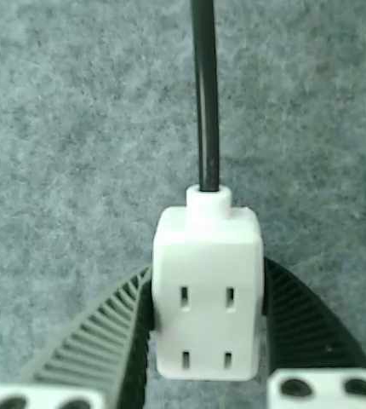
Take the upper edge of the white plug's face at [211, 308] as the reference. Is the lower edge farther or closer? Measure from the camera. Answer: farther
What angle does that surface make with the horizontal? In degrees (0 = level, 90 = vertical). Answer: 14 degrees
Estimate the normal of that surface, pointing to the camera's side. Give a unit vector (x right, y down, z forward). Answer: x=-0.11, y=0.30, z=-0.95
